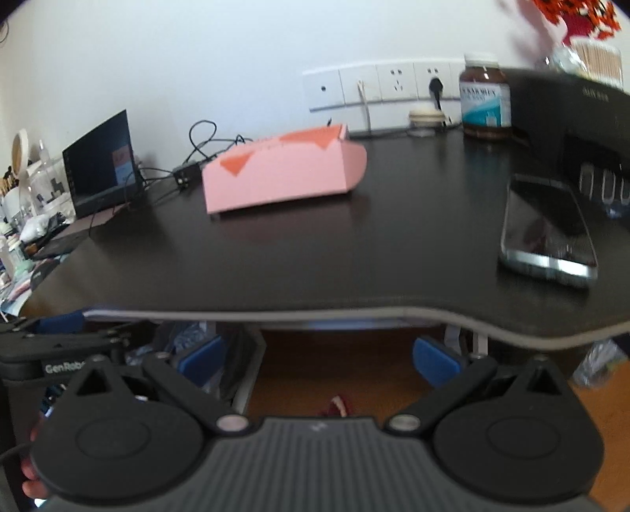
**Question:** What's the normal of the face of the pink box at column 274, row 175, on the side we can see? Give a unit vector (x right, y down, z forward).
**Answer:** (-0.18, 0.25, -0.95)

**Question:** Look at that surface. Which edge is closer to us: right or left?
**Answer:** right

